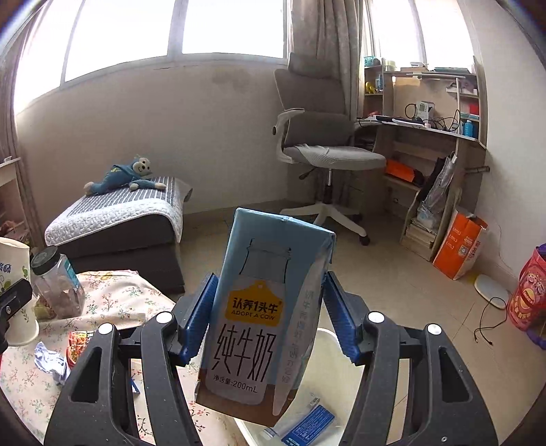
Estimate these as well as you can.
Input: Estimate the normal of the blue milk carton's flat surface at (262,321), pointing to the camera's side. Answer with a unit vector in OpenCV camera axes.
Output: (0.04, -0.19, -0.98)
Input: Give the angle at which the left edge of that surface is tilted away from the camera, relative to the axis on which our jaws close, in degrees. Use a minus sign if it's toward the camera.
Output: -2
